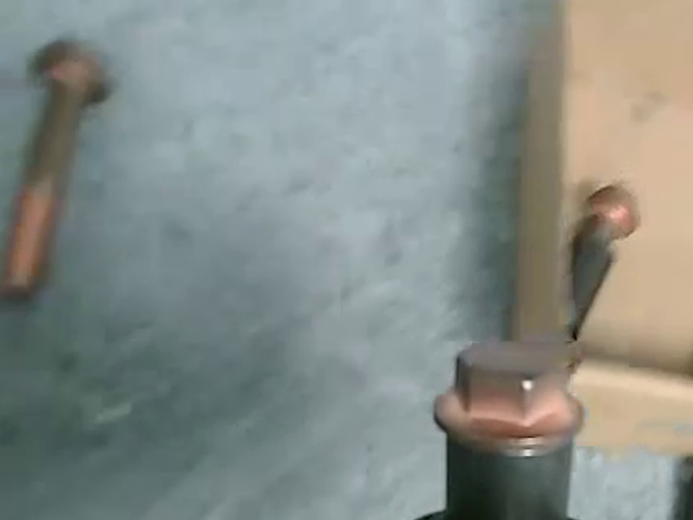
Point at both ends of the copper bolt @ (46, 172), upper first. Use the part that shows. (83, 46) and (11, 296)
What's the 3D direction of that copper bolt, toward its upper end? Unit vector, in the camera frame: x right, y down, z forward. (0.12, -0.87, 0.47)
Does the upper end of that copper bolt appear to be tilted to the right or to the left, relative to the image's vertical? Right
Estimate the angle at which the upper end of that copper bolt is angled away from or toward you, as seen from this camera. 30° away
